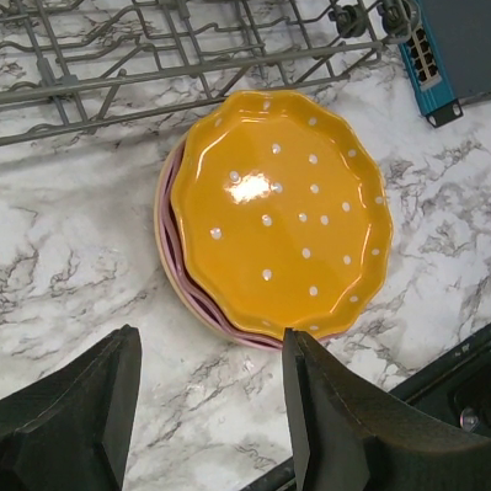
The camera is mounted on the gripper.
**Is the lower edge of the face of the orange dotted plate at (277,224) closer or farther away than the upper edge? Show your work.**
Normal (right, down, forward): (0.48, -0.17, -0.86)
Result: closer

